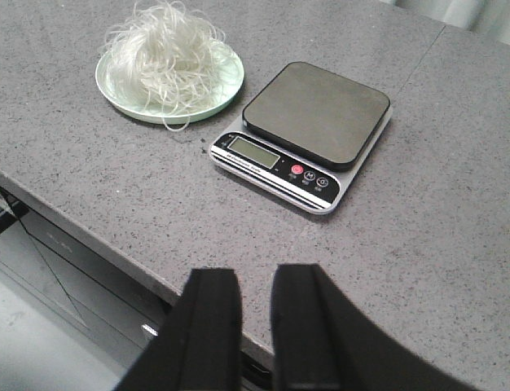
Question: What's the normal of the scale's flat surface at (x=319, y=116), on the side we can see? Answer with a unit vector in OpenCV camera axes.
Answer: [0.08, -0.61, -0.79]

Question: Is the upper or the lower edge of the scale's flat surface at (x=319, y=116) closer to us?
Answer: the lower edge

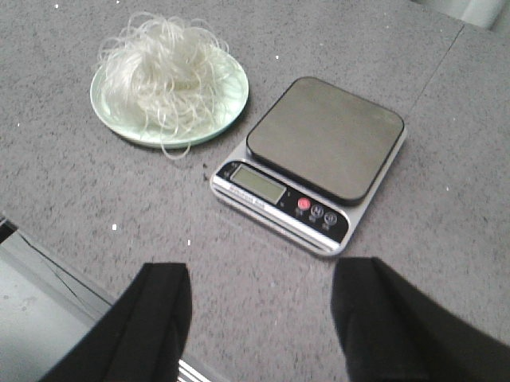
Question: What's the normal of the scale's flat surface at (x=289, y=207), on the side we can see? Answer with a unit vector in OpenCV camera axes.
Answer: [0.01, -0.48, -0.88]

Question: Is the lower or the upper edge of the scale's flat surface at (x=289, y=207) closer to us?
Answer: the lower edge

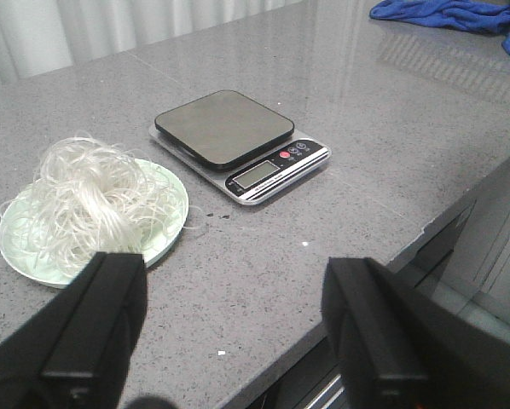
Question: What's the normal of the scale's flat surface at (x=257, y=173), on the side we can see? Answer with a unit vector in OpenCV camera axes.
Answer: [0.10, -0.69, -0.72]

